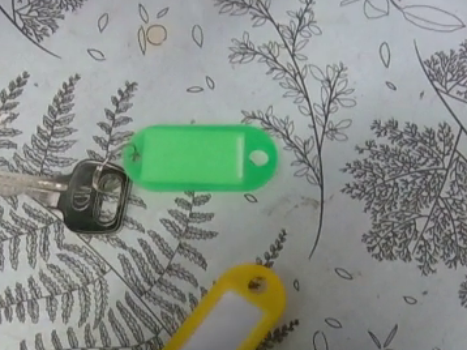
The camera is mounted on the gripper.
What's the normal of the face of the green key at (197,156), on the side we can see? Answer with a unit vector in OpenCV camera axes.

[0.01, -0.32, -0.95]

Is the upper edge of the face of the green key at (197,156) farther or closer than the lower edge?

Farther

